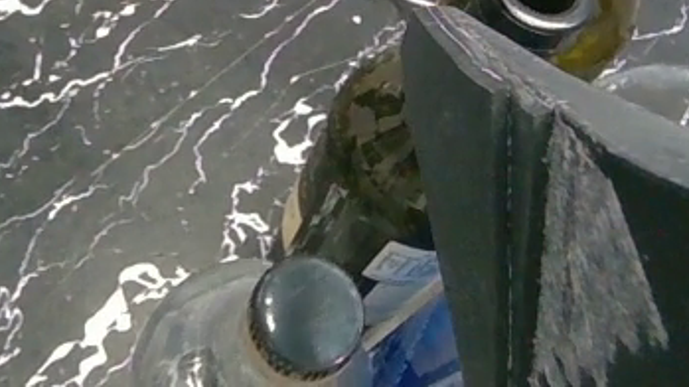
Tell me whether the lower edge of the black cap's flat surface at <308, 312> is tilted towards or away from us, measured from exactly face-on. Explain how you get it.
Normal (right, down, forward): x=0.17, y=-0.32, z=-0.93
Result: towards
